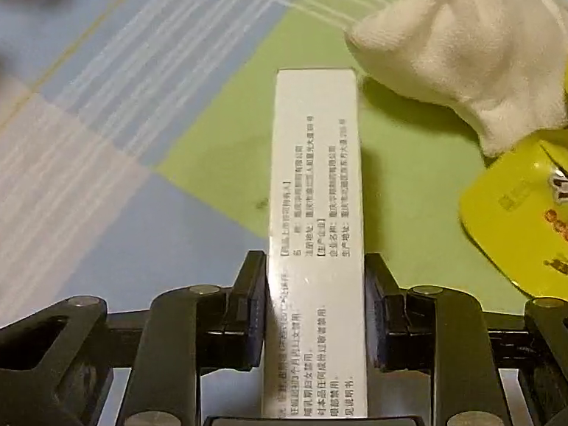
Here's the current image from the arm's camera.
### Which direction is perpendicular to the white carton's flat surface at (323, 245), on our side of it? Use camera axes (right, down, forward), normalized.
x=-0.08, y=-0.36, z=-0.93

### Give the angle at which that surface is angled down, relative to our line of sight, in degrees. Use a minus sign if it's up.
-18

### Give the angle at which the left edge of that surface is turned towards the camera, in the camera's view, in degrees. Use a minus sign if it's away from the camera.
-1

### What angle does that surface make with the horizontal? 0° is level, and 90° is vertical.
2 degrees

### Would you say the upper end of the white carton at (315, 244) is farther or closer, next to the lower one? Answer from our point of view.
farther

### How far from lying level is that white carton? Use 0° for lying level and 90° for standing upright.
1 degree

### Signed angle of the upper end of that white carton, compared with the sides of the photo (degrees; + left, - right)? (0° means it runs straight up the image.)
0

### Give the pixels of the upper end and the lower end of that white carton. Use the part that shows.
(315, 69) and (316, 418)

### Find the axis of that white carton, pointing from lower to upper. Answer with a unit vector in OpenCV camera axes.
x=0.02, y=-0.93, z=0.36

